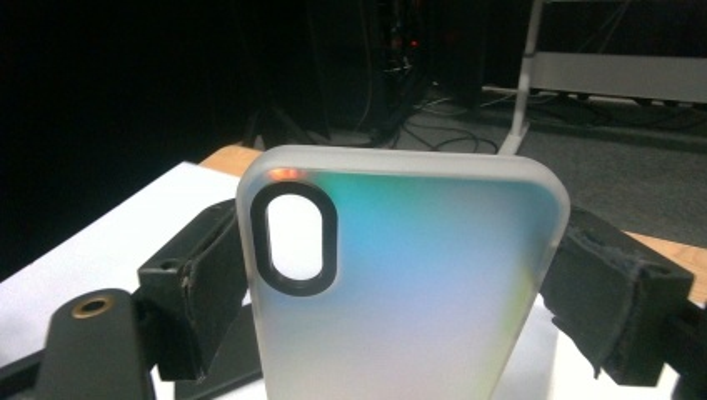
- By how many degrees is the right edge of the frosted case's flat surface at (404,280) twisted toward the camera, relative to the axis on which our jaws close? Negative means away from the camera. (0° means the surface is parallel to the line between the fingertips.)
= 2
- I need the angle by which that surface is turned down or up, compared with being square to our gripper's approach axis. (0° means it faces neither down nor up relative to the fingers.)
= 11 deg down
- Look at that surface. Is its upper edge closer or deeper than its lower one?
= closer
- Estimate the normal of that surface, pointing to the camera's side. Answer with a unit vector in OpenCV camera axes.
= (-0.03, 0.49, -0.87)
